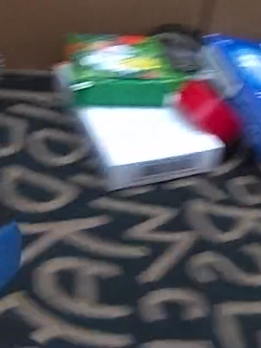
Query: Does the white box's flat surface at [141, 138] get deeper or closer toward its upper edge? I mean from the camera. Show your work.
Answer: Normal (right, down, forward): (0.13, -0.76, -0.64)
Result: Deeper.
